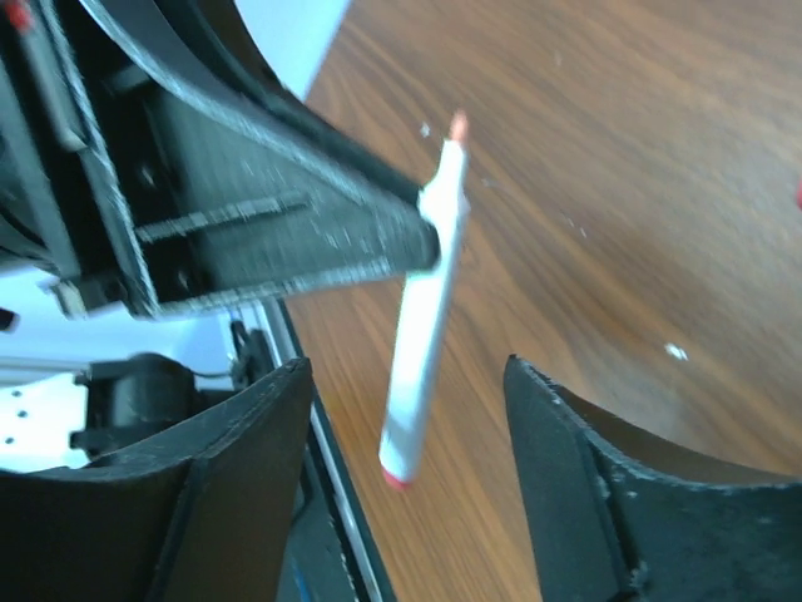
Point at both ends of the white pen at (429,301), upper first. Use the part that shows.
(467,113) and (390,487)
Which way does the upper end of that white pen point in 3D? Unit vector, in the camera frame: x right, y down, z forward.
[0.16, -0.90, -0.39]
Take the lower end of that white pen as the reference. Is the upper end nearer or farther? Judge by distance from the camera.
nearer
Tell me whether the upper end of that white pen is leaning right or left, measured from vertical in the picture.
right
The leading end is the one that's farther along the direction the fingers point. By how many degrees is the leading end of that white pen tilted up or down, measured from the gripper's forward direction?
64° up
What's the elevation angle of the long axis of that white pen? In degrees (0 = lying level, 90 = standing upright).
15°
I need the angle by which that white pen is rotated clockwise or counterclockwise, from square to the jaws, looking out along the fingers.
11° clockwise
